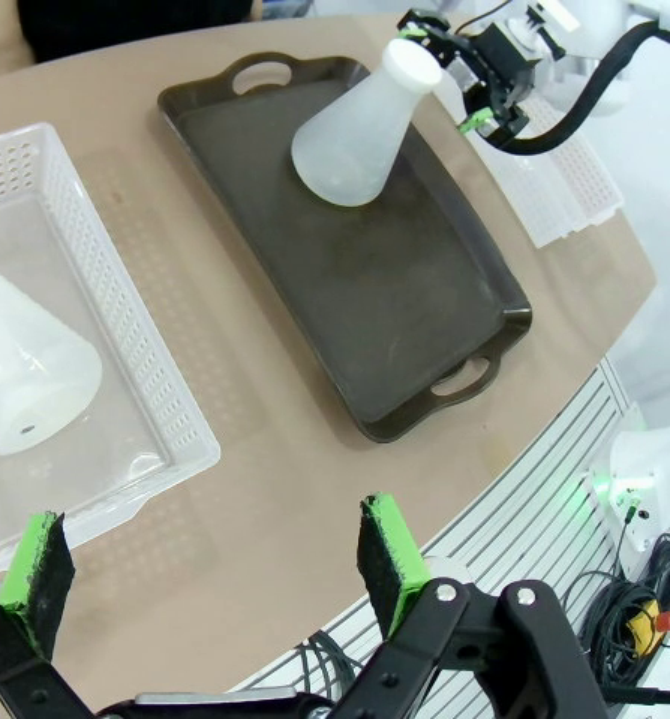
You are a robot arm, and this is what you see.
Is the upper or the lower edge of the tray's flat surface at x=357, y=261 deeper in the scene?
the upper edge
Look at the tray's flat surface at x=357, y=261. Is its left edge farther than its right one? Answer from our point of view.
nope
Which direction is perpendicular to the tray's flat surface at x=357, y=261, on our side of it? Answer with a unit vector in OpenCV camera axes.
[0.47, -0.28, -0.84]
